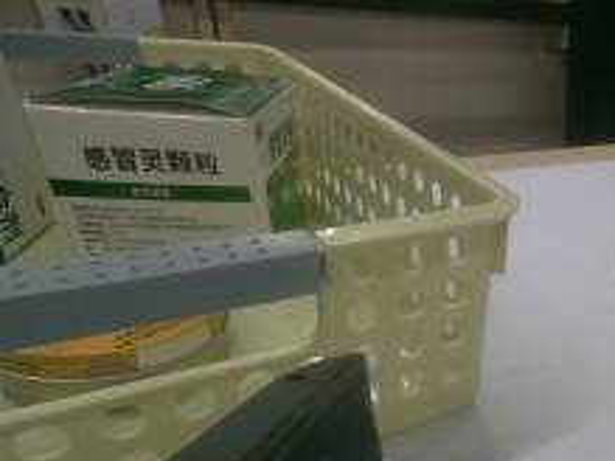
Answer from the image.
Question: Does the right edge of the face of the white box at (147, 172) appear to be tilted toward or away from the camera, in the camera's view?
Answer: Toward

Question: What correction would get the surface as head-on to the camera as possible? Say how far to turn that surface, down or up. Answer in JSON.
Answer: {"turn": "up", "degrees": 20}

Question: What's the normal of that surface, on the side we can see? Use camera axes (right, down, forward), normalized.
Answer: (-0.16, 0.38, -0.91)

